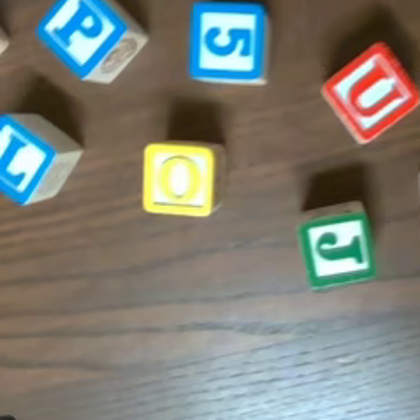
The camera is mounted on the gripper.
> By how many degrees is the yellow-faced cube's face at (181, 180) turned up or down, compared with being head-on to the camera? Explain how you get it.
Normal (right, down, forward): x=-0.19, y=0.16, z=-0.97
Result: 6 deg down
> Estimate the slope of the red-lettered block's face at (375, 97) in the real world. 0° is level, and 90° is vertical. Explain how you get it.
Normal (right, down, forward): x=-0.20, y=0.15, z=-0.97
Up: x=-0.20, y=0.15, z=-0.97
Result: 0 deg
